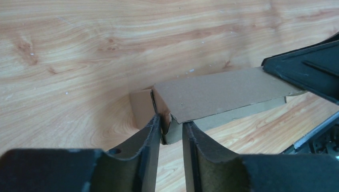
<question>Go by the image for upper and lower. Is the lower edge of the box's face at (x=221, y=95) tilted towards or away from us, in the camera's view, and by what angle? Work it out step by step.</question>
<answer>Normal (right, down, forward): [0.10, -0.73, -0.67]
Result: towards by 50°</answer>
